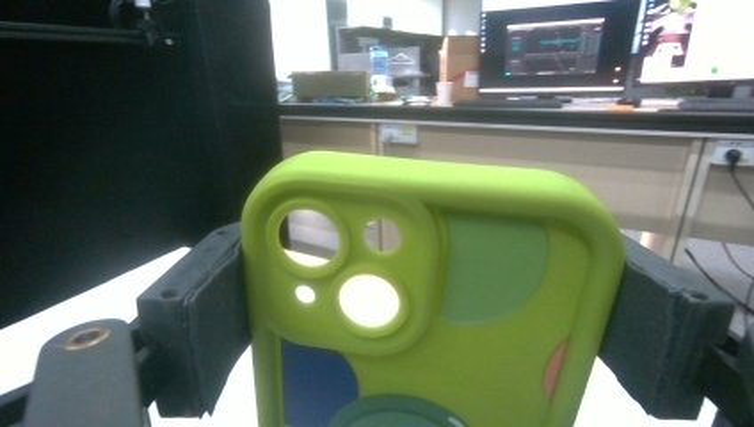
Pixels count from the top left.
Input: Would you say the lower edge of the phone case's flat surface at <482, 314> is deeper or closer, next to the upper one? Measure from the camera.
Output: deeper
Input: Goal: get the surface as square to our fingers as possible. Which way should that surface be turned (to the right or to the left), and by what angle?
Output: turn it right by 5 deg
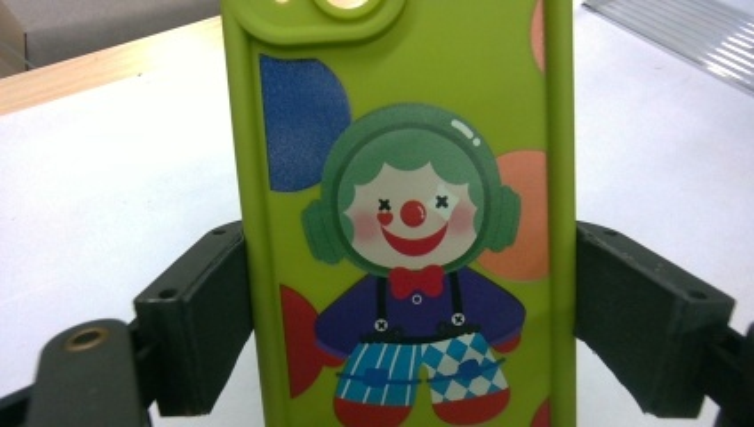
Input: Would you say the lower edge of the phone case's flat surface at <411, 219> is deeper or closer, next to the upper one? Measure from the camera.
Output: deeper
